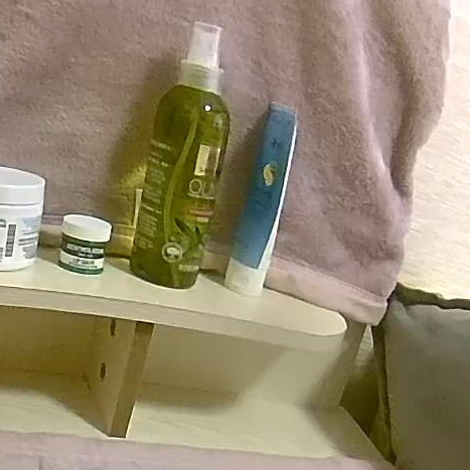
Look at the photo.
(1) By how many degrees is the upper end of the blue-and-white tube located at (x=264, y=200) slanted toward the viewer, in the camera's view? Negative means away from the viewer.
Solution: 1
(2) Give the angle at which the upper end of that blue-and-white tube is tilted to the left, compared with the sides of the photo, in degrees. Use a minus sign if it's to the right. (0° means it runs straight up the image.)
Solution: -14
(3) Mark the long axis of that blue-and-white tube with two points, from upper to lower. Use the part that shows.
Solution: (x=286, y=106) and (x=239, y=293)
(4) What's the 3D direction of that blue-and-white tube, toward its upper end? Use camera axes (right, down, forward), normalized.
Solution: x=0.29, y=-0.95, z=-0.08
